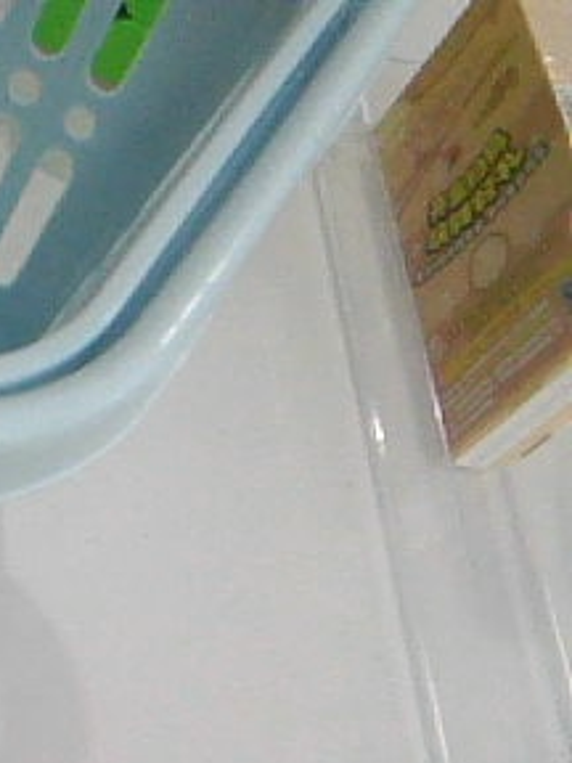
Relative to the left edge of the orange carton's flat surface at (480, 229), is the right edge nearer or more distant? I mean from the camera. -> nearer
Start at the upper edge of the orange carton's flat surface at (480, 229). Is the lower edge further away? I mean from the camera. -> nope
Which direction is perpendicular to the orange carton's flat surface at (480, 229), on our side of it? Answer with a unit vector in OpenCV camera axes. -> x=-0.86, y=-0.17, z=-0.48
